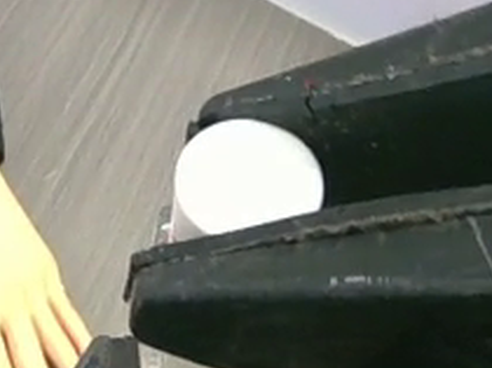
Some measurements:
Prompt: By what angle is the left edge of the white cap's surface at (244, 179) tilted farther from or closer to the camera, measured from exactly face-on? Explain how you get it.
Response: Normal (right, down, forward): [0.13, -0.35, -0.93]
Result: closer by 8°

